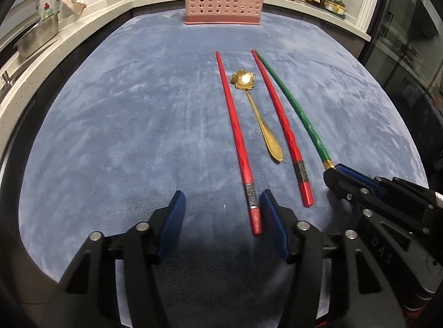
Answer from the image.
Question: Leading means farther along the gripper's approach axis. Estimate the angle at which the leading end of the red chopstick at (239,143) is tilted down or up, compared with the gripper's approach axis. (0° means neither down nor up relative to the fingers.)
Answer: 44 deg up

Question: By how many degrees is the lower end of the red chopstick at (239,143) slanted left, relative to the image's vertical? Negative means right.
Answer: -13

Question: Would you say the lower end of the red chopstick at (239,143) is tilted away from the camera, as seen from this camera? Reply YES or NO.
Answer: NO

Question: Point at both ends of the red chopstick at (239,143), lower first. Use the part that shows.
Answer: (258,235) and (216,51)

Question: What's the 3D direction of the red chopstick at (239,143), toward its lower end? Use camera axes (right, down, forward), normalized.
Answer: [0.14, 0.90, -0.42]

